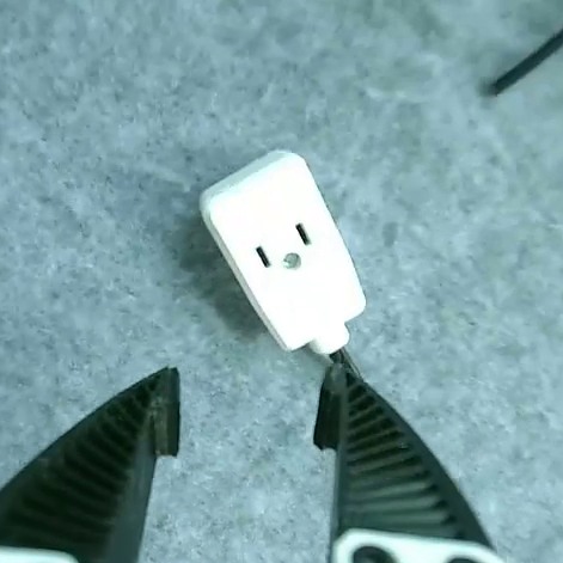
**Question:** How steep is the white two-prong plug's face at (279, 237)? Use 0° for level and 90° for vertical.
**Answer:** 5 degrees

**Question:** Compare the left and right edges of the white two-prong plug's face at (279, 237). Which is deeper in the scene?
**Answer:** right

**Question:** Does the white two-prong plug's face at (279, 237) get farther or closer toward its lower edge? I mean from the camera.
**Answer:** farther

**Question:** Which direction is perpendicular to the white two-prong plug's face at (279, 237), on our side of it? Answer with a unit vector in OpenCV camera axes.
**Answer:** x=0.23, y=0.25, z=-0.94

